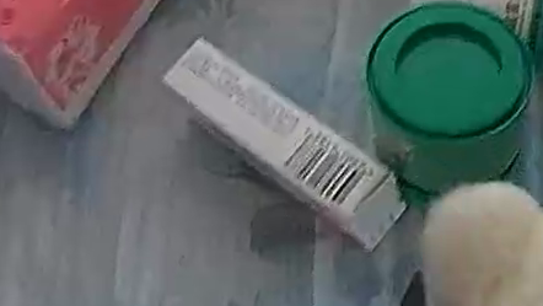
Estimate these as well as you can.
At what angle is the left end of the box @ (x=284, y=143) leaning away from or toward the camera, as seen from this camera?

28 degrees away

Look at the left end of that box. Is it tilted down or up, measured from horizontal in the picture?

up

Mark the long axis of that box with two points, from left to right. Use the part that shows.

(x=178, y=57) and (x=393, y=225)

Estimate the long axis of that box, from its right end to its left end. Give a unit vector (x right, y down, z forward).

x=-0.71, y=-0.54, z=0.46

